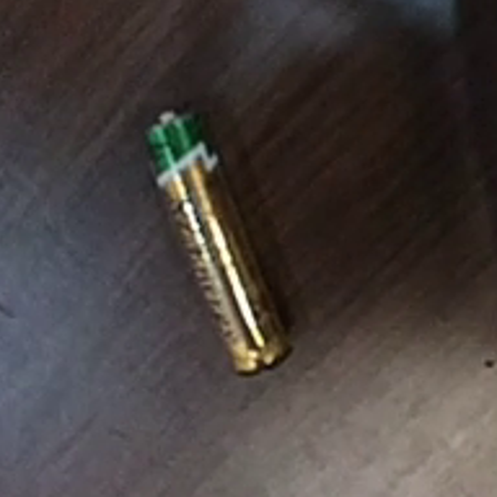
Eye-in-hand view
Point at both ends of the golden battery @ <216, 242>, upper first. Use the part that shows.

<168, 113> and <269, 367>

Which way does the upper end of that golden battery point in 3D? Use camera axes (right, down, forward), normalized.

x=-0.37, y=-0.90, z=-0.24

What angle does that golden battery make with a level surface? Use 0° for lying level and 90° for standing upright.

4°

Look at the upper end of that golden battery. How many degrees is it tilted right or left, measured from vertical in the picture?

left by 22°

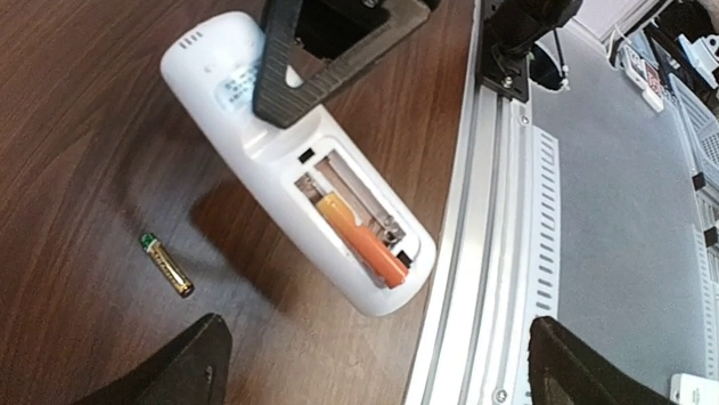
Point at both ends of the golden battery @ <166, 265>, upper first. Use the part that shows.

<143, 234> and <190, 294>

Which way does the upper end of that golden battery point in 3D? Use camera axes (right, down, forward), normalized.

x=-0.70, y=-0.72, z=0.01

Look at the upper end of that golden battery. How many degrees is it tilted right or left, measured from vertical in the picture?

left by 38°

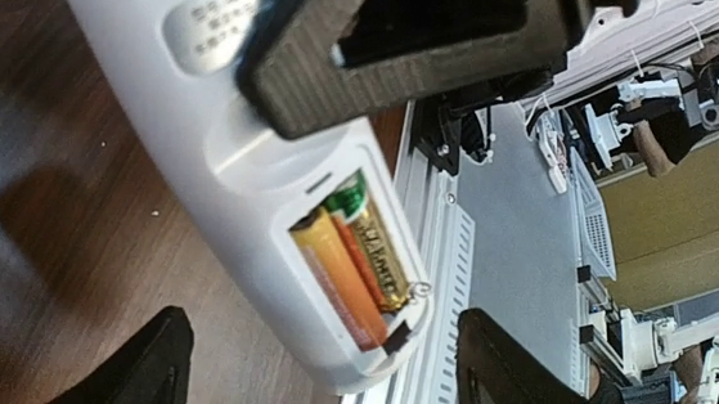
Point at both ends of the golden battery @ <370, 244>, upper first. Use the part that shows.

<341, 178> and <398, 310>

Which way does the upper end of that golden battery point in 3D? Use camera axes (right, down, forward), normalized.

x=-0.33, y=-0.79, z=-0.52

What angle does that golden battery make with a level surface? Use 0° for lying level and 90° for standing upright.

16°

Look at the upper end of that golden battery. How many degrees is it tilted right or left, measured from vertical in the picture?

left by 23°

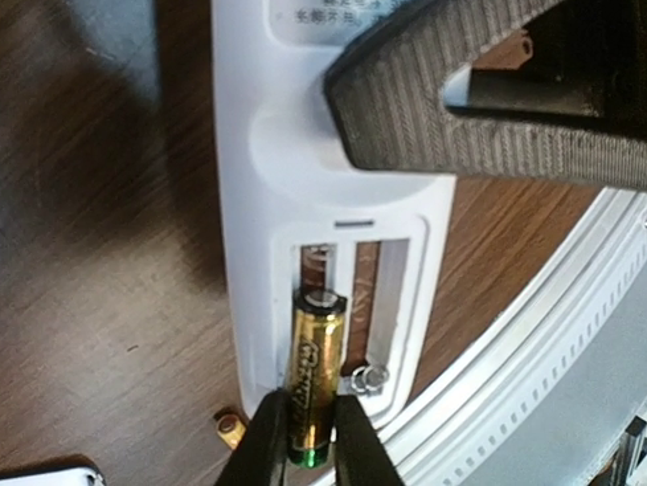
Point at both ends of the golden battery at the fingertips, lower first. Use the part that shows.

<307, 467> and <321, 289>

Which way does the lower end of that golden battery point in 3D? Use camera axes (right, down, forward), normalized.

x=-0.06, y=0.94, z=0.35

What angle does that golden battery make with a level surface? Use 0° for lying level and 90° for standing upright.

1°

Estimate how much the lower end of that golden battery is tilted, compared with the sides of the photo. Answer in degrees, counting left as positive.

5

